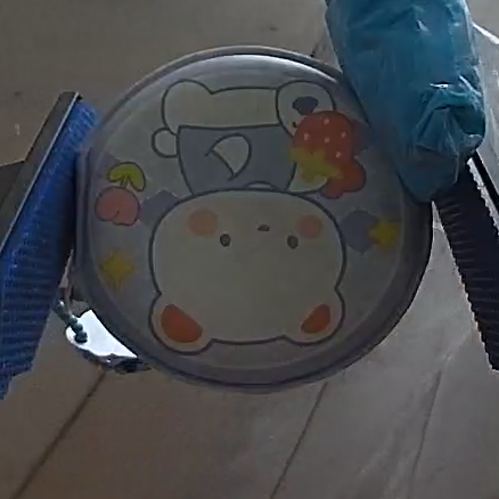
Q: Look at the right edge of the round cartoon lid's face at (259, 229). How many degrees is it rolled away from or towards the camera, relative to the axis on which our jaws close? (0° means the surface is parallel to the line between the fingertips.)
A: towards by 2°
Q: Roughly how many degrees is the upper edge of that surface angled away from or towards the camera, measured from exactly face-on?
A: away by 6°
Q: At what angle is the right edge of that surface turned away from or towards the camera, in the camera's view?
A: towards by 1°
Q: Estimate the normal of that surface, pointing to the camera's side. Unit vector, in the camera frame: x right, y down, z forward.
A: [-0.03, -0.08, -1.00]
